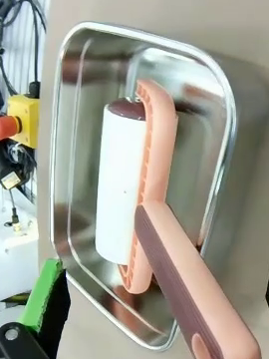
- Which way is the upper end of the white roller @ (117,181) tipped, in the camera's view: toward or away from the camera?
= toward the camera
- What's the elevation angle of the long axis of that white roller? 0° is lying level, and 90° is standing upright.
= 0°
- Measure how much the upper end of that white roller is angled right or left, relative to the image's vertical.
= 4° right
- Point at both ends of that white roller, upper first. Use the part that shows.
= (124,99) and (112,263)
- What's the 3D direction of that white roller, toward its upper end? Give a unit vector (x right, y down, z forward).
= x=0.09, y=-0.91, z=-0.40
